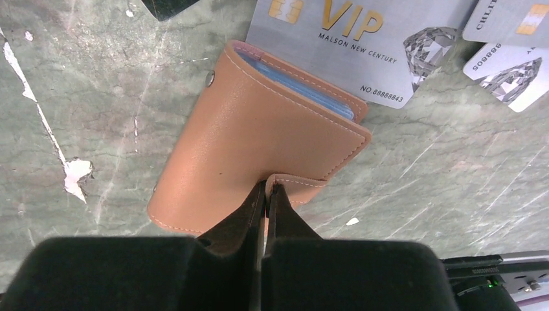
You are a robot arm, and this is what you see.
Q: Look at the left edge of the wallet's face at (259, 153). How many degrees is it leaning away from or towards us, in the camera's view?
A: towards by 7°
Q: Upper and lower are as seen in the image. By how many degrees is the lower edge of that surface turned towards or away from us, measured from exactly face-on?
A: away by 42°
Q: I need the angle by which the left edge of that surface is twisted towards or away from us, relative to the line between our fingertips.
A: towards by 9°
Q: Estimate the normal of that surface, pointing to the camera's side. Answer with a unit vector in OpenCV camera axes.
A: [0.14, 0.67, -0.73]
